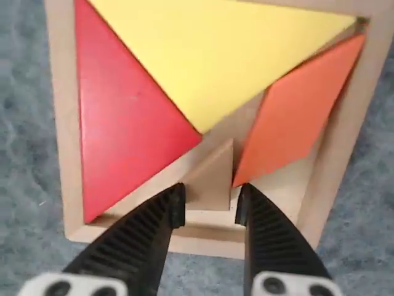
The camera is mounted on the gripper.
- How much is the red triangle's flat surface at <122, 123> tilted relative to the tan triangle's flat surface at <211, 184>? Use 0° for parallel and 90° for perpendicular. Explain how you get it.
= Normal (right, down, forward): (-0.02, 0.38, -0.92)
Other normal: (-0.10, 0.38, -0.92)
Result: 5°
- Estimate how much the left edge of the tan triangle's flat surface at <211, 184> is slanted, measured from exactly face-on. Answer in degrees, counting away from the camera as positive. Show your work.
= Normal (right, down, forward): (-0.10, 0.38, -0.92)
Result: 4
